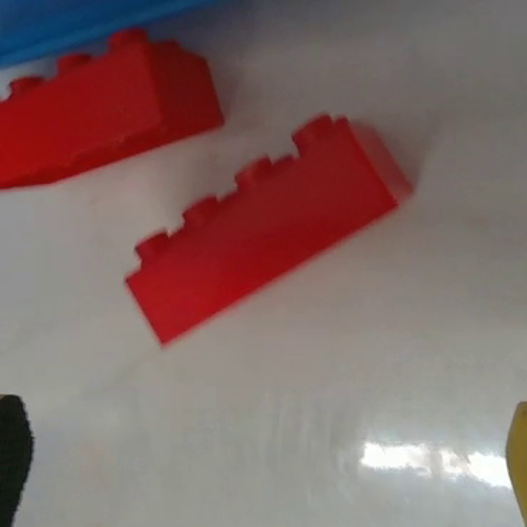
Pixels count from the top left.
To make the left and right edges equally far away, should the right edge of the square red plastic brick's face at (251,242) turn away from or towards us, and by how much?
Turn it 22° away from us.
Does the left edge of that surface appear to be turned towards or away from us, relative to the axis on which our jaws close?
Away.
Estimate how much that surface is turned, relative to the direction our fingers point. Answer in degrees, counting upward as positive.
17
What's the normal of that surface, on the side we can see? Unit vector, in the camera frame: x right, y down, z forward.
(-0.34, 0.22, -0.91)
